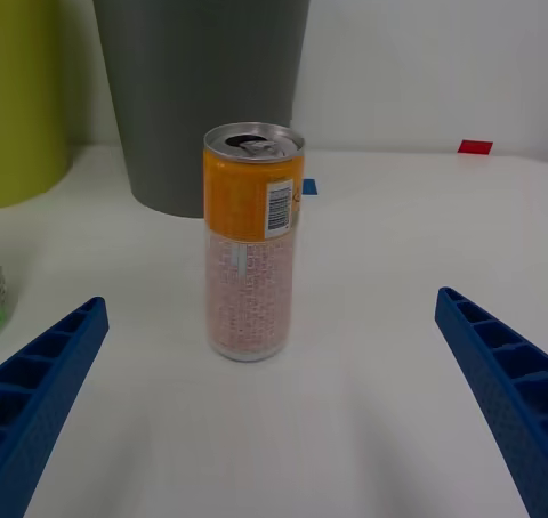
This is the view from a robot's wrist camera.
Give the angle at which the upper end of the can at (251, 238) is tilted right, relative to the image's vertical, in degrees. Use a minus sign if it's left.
3
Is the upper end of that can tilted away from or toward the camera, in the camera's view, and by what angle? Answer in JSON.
{"direction": "toward", "degrees": 36}
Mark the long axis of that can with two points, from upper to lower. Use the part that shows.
(257, 122) and (245, 361)
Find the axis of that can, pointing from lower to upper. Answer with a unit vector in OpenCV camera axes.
(0.06, -0.81, -0.58)
